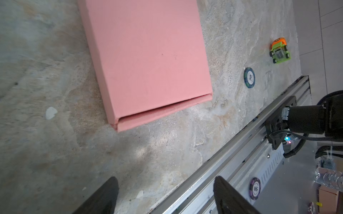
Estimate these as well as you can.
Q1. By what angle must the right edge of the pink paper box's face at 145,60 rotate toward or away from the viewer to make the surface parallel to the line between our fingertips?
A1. Turn it 29 degrees toward the viewer.

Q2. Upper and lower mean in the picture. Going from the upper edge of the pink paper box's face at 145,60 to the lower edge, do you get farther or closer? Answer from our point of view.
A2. Closer.

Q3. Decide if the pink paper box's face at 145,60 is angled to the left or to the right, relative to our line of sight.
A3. To the right.

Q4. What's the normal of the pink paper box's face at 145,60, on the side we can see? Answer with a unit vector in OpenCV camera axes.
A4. x=0.54, y=-0.08, z=-0.84

